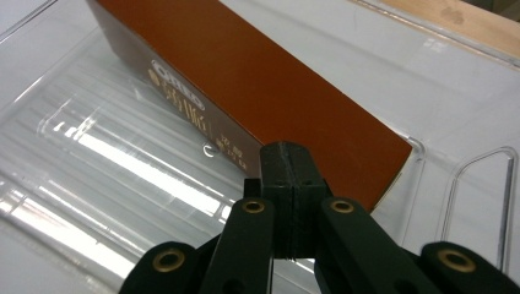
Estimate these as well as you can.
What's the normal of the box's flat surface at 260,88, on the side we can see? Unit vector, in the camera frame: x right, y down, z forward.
[0.07, -0.36, -0.93]
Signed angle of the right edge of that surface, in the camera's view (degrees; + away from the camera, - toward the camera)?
5
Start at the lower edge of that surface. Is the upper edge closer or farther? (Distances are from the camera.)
farther
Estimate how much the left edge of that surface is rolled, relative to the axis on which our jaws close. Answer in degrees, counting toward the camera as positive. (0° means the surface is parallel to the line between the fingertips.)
3
